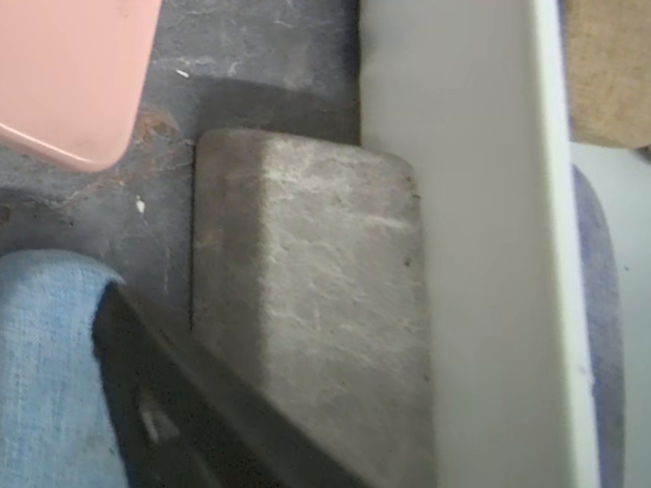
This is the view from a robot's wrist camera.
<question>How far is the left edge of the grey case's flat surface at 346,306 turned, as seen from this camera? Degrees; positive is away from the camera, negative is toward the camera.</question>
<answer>-50</answer>
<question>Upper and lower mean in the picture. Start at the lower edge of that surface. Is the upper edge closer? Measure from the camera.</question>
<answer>Yes</answer>
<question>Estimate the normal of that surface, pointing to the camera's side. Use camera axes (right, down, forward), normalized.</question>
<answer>[0.75, 0.11, -0.65]</answer>
